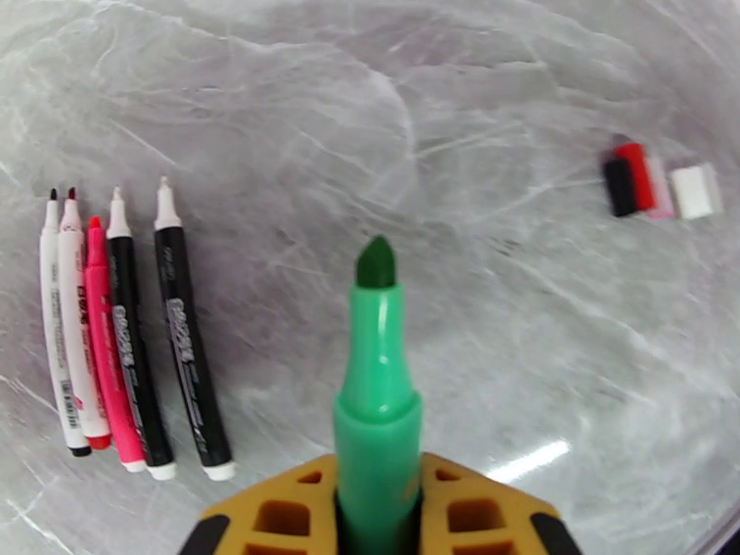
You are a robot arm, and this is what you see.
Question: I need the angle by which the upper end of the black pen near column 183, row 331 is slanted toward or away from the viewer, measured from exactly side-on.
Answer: Away by 3 degrees.

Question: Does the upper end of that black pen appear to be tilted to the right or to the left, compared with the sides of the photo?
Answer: Left.

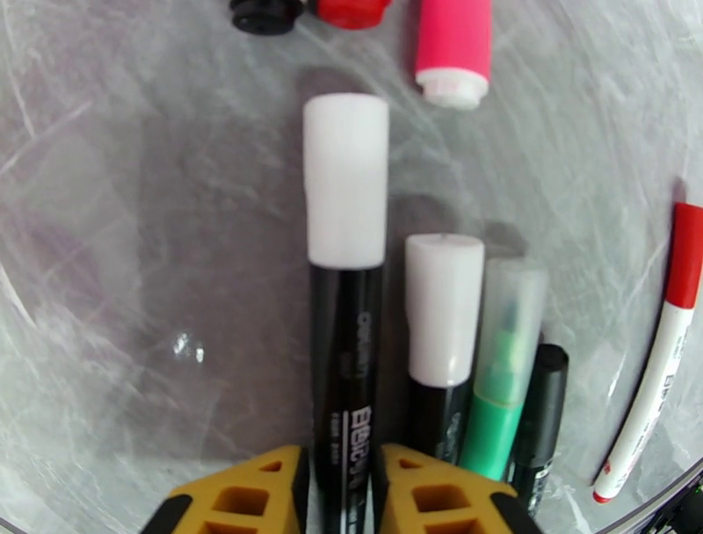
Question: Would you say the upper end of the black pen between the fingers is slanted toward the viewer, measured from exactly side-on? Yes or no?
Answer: Yes.

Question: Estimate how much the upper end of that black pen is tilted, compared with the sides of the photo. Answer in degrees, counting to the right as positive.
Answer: 1

